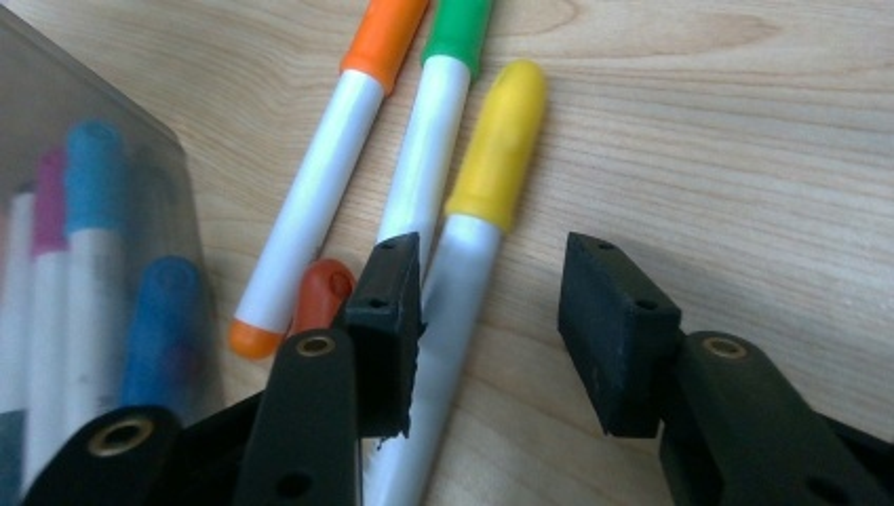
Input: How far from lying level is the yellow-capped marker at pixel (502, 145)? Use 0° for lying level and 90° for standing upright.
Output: 0°
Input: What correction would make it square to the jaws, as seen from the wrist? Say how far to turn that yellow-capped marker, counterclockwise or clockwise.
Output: turn it counterclockwise by 20°
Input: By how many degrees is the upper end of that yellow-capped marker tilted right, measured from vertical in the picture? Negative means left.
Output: 18
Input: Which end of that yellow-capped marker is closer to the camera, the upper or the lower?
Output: lower
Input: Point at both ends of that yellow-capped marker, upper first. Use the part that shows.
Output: (529, 61) and (476, 223)
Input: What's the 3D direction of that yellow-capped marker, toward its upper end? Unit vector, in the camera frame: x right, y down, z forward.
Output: (0.31, -0.94, 0.16)
